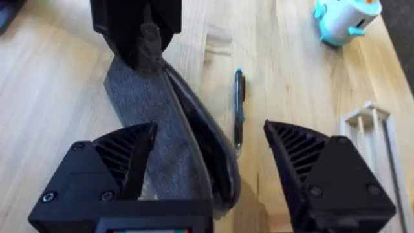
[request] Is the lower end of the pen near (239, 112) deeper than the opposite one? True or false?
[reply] false
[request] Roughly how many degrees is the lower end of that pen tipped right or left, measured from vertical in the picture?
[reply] 2° left
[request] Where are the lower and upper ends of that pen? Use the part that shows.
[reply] (237, 156) and (240, 68)
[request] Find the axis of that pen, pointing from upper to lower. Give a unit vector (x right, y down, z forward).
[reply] (-0.09, 0.88, -0.46)
